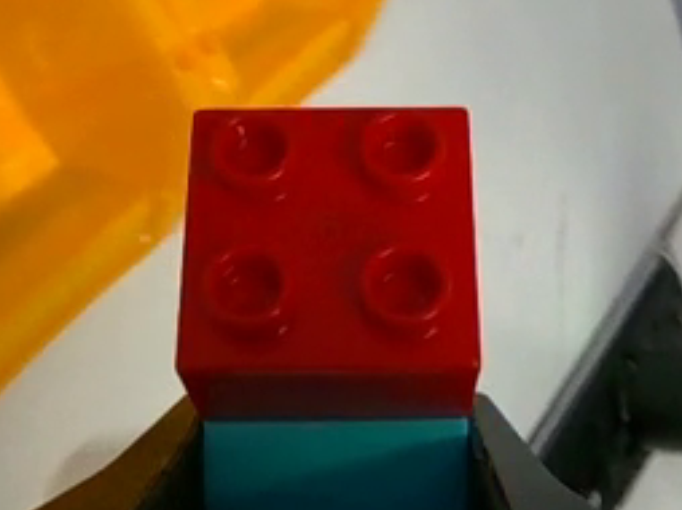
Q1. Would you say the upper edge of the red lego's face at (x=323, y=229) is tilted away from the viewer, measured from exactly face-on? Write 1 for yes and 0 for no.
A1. 1

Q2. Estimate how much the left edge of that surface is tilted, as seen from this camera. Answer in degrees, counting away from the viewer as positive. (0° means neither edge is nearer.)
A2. 2

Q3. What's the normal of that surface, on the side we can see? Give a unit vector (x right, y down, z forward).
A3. (-0.02, -0.40, -0.92)

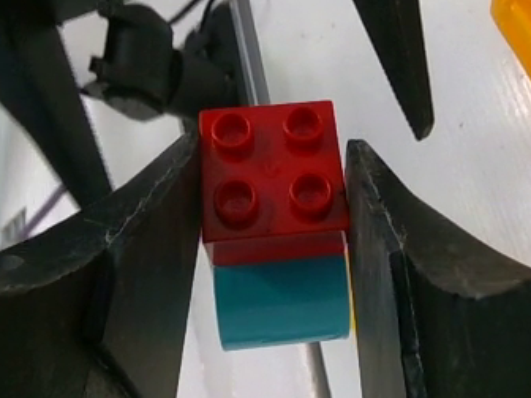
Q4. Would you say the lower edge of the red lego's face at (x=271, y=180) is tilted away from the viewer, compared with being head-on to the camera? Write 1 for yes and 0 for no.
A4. 0

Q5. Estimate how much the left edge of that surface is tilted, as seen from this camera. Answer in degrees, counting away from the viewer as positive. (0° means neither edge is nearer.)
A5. 3

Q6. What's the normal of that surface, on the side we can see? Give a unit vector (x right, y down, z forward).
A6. (-0.06, -0.41, -0.91)

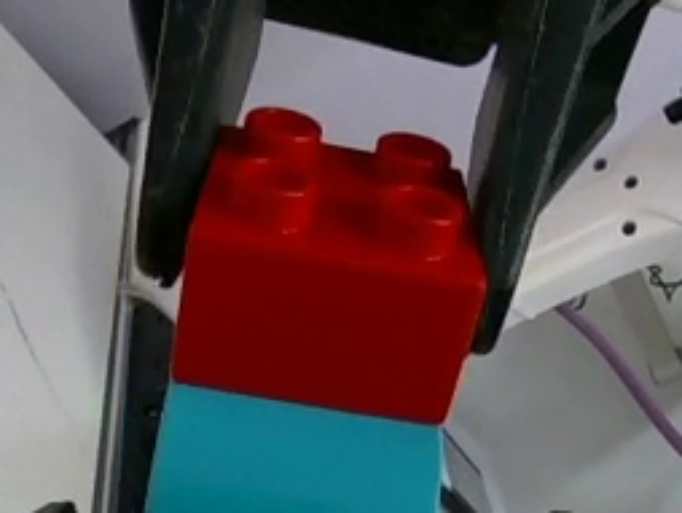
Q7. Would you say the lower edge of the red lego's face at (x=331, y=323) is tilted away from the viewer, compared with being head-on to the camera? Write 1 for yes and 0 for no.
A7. 1

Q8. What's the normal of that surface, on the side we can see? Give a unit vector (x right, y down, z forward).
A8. (-0.02, 0.49, -0.87)

